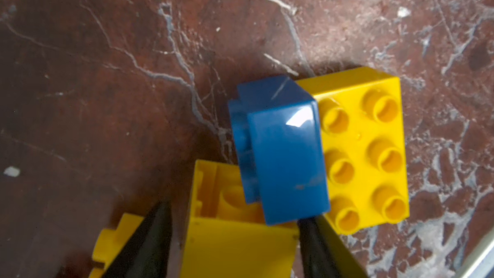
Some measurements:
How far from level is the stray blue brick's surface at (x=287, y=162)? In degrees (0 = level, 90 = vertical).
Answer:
2 degrees.
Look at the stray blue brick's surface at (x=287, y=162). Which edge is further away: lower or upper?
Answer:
Lower.
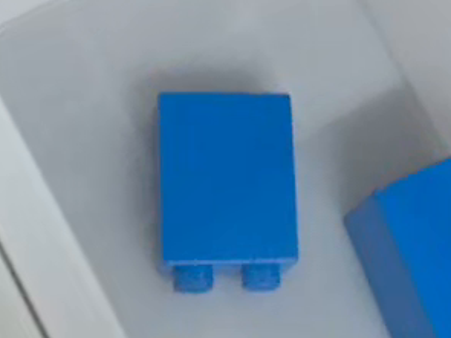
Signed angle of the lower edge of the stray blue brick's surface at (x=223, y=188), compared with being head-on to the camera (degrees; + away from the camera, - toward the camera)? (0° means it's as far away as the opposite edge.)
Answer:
-15
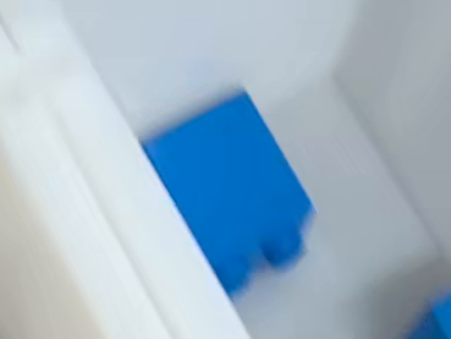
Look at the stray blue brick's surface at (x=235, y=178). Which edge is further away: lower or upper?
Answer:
Upper.
